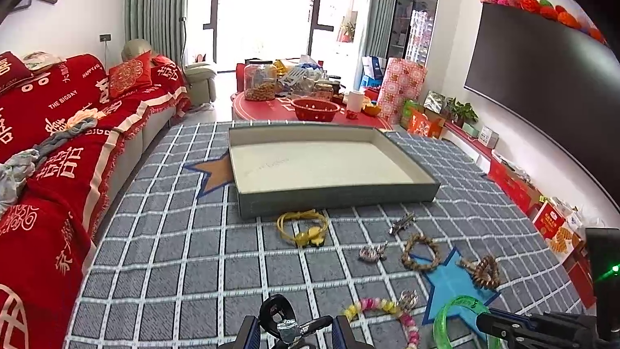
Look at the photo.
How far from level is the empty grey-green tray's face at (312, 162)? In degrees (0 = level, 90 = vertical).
0°

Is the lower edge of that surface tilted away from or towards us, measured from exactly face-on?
Towards us

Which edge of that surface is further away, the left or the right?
The right edge

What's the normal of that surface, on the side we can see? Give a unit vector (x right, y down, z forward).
x=0.12, y=-0.86, z=-0.50

